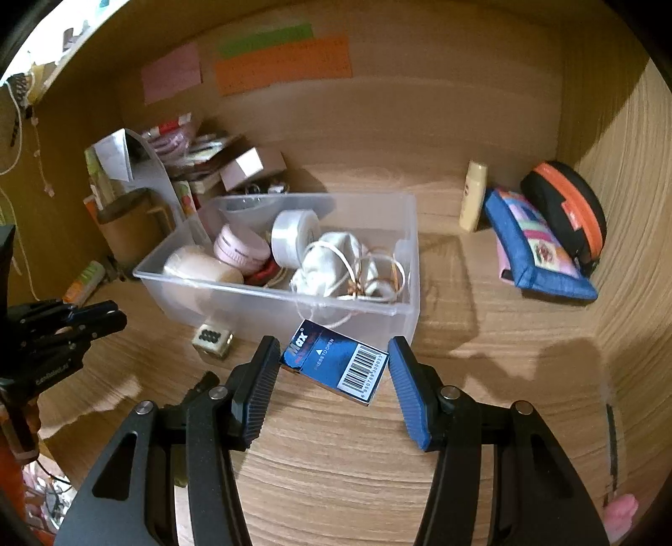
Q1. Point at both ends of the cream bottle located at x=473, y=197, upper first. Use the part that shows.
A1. x=479, y=163 and x=465, y=231

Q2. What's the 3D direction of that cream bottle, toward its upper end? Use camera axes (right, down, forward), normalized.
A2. x=-0.07, y=-0.74, z=-0.67

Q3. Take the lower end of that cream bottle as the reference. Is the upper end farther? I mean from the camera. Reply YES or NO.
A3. NO

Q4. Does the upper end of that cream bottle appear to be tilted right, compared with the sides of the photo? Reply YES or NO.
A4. YES

